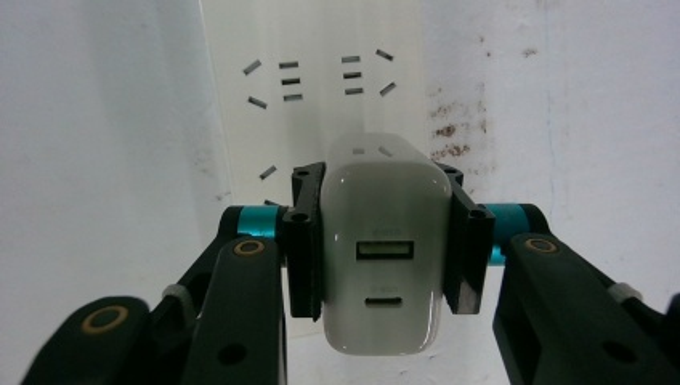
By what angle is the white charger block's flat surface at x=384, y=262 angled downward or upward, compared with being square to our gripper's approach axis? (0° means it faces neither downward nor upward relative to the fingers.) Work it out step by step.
Normal (right, down, forward): x=0.03, y=0.26, z=-0.97
Fingers: x=-0.01, y=-0.31, z=0.95
Result: 3° up.
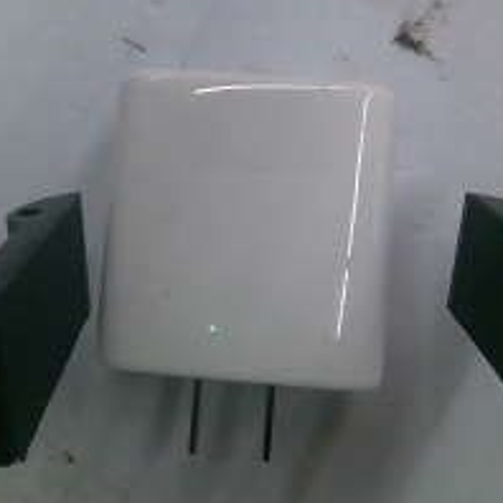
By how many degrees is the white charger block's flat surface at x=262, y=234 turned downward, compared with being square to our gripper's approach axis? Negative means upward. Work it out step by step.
Normal (right, down, forward): x=0.03, y=-0.01, z=-1.00
Fingers: x=-0.05, y=-0.35, z=0.94
Result: -21
